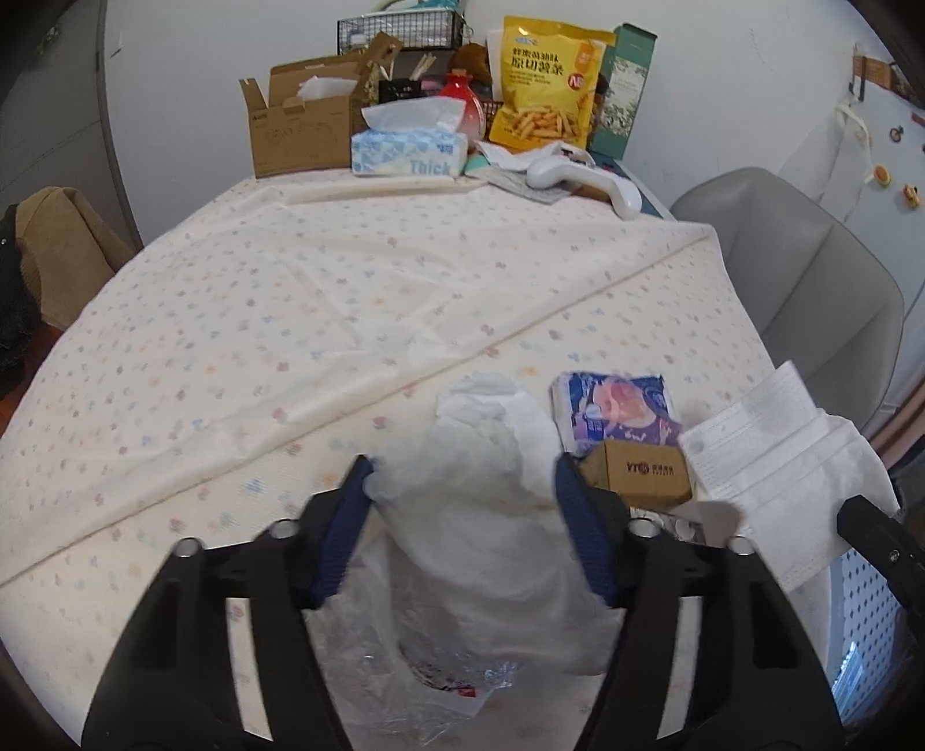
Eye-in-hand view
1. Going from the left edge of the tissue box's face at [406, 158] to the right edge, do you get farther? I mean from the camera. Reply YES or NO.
NO
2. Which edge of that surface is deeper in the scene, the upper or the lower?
The lower edge.
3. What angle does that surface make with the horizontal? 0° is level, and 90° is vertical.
83°.
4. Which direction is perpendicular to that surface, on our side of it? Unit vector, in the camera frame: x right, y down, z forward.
(-0.12, 0.68, -0.72)
